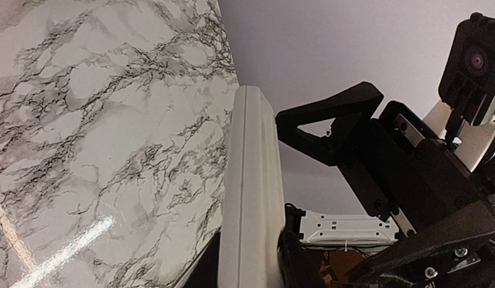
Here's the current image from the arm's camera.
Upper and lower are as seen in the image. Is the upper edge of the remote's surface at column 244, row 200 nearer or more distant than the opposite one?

More distant.

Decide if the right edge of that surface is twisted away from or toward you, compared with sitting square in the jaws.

Toward me.

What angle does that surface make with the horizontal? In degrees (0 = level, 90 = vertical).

78 deg.

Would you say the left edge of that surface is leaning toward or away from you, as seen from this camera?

Away from me.

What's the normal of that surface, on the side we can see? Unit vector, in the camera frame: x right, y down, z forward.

(-0.18, -0.71, -0.68)

